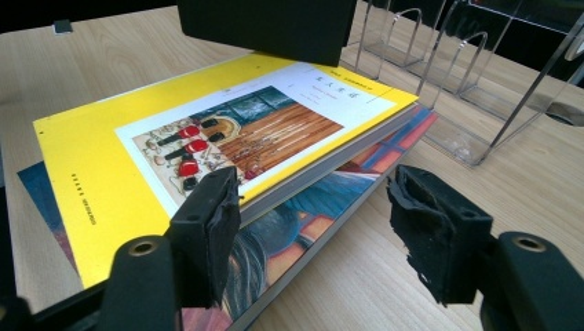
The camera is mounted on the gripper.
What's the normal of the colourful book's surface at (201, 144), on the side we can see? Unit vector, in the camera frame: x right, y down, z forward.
[0.00, -0.71, -0.70]
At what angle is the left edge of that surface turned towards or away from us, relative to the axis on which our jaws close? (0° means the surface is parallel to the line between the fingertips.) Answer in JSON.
{"direction": "away", "degrees": 1}
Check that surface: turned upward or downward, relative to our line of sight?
Up
